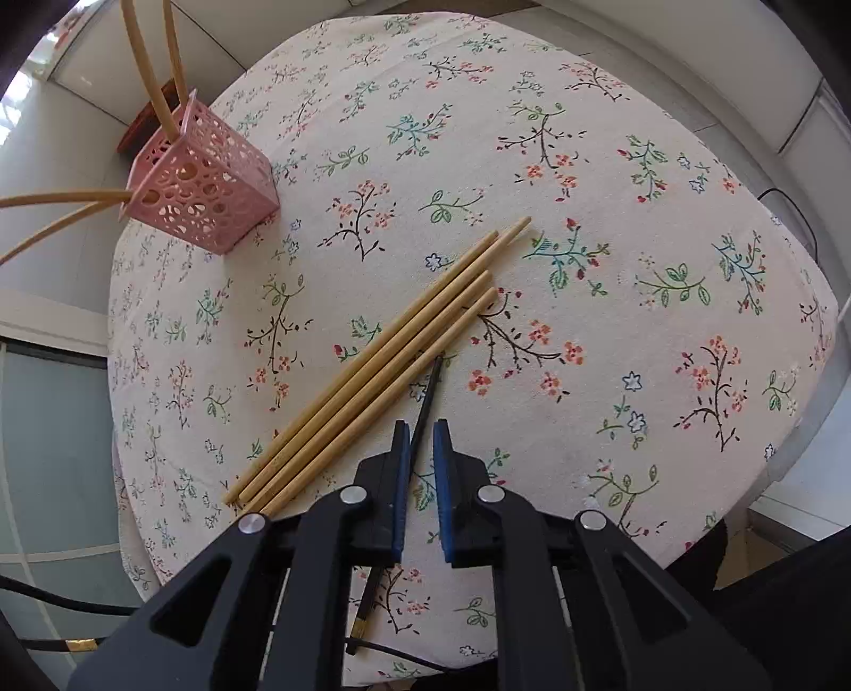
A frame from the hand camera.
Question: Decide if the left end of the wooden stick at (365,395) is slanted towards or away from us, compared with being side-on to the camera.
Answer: Away from us

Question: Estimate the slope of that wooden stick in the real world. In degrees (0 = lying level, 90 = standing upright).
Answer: 1°

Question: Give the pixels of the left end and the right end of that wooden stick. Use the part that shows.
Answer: (242,516) and (490,273)

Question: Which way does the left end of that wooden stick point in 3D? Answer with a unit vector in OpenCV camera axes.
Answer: (-0.72, 0.69, 0.08)

